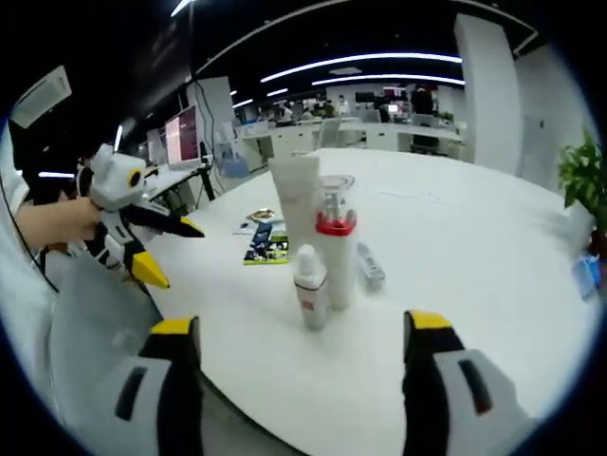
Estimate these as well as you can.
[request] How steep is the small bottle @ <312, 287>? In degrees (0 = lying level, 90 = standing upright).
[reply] 83 degrees
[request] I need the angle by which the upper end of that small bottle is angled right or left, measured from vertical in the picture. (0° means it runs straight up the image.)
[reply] 8 degrees left
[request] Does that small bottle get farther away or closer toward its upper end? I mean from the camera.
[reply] Closer
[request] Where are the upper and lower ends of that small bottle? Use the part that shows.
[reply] <306, 244> and <318, 330>
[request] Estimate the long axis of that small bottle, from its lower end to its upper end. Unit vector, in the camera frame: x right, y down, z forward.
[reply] [-0.13, -0.90, -0.42]
